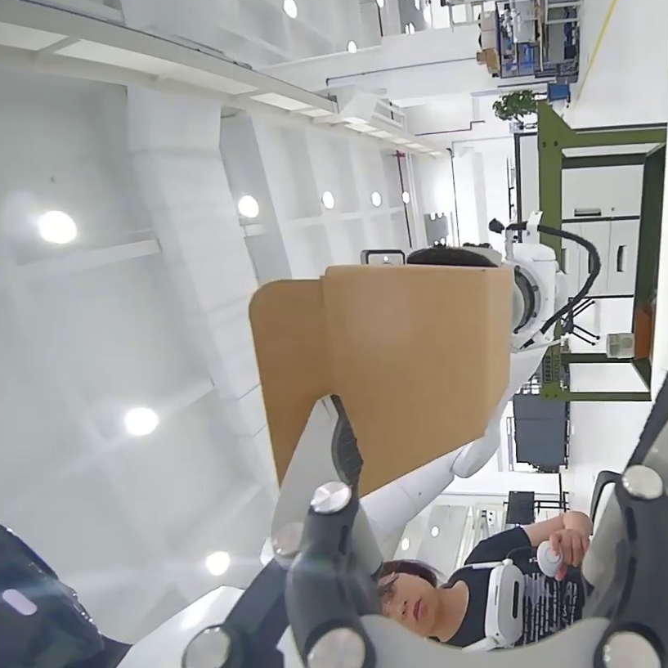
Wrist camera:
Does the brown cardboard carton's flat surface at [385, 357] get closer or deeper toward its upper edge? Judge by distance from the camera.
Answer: Closer
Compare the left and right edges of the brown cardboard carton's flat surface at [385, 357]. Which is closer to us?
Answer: Left
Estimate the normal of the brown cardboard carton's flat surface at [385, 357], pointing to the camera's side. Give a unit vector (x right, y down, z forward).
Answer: x=0.27, y=0.15, z=-0.95
